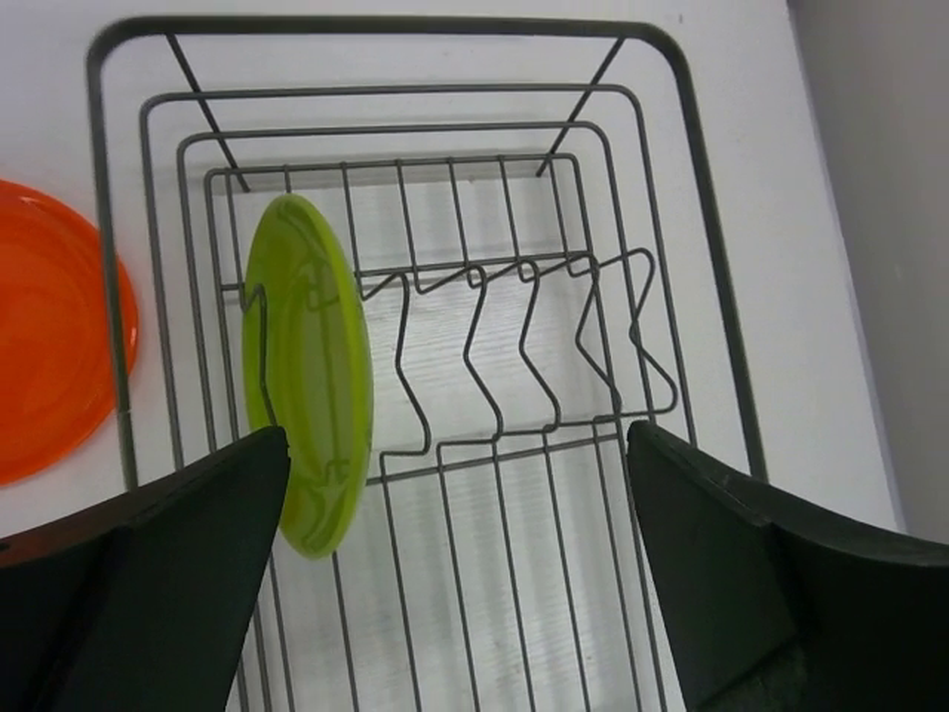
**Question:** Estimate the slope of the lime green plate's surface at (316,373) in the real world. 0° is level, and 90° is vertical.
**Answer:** 68°

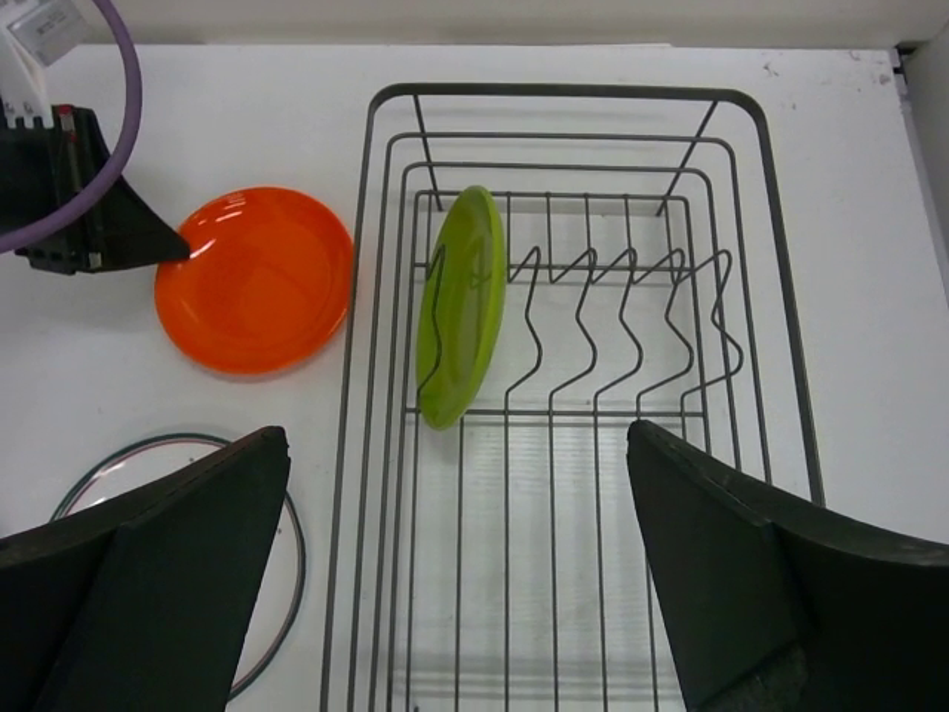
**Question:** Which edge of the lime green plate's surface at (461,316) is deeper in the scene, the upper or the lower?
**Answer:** The upper edge

